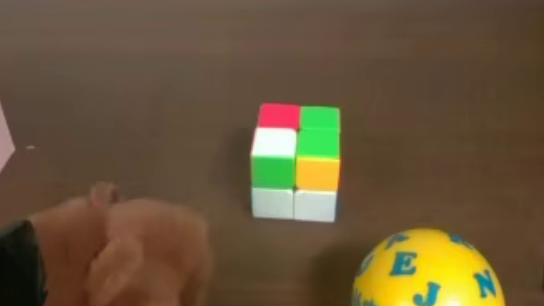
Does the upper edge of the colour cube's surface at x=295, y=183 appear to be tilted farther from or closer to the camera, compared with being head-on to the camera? Closer
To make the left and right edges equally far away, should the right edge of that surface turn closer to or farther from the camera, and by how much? Turn it 5° farther from the camera
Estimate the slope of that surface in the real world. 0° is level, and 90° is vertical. 89°
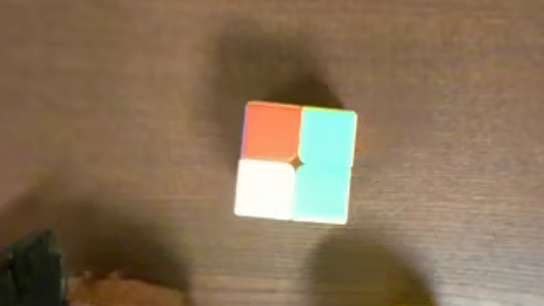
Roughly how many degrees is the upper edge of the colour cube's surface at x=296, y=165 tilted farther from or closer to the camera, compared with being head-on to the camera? 6° closer
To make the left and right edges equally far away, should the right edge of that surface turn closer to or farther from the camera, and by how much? 0°
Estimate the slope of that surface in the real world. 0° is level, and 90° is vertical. 0°
